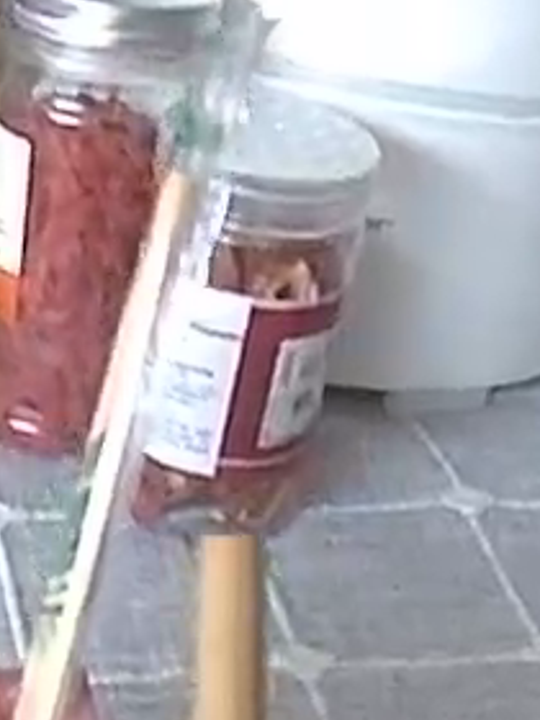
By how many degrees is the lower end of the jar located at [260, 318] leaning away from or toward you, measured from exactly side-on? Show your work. Ends: lower [199, 535]; upper [322, 103]
Axis, upper to lower (right, down, forward): (-0.25, 0.89, 0.39)
Result: Away by 22°.
